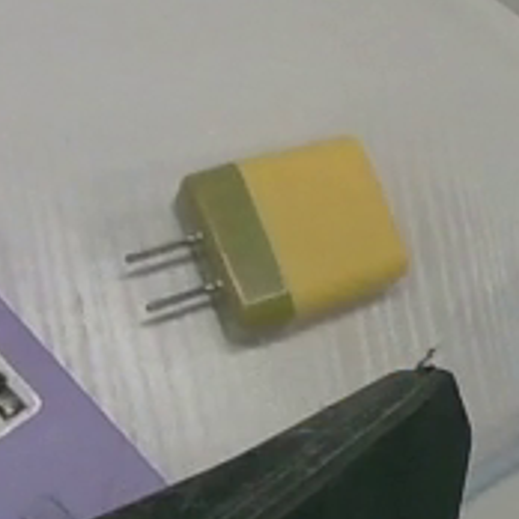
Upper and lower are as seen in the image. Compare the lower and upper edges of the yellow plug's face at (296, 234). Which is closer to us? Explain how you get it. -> Normal (right, down, forward): [0.16, -0.22, -0.96]
Result: lower
